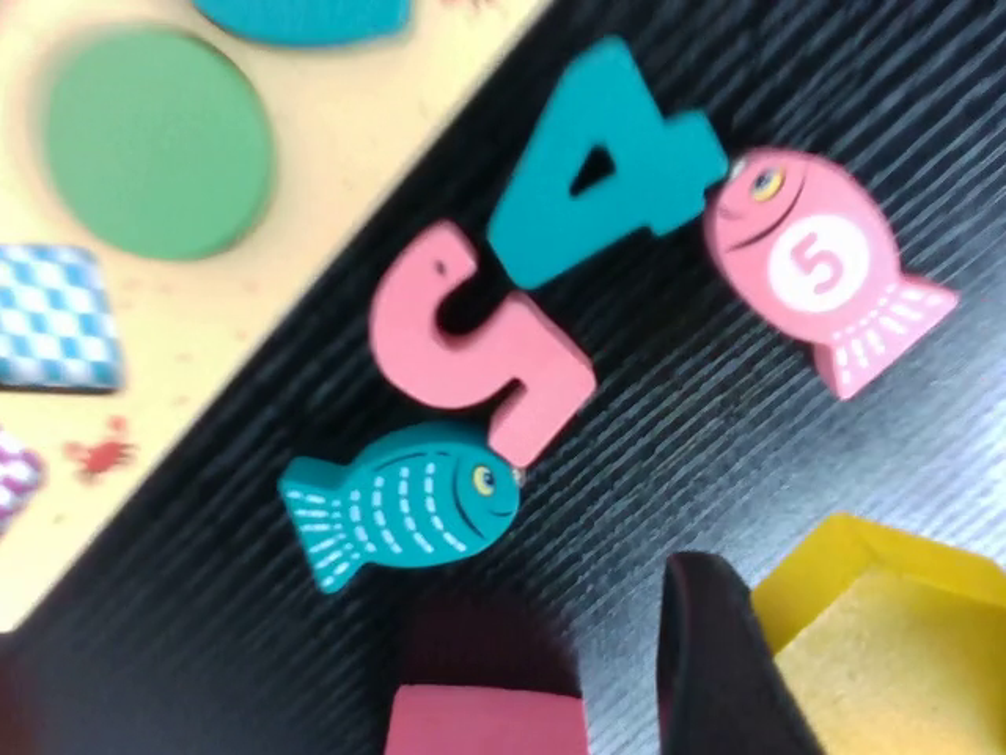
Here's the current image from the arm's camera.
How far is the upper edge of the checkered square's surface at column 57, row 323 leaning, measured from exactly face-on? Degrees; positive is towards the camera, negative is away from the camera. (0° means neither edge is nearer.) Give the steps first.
Normal (right, down, forward): x=0.01, y=0.27, z=-0.96
Result: 14
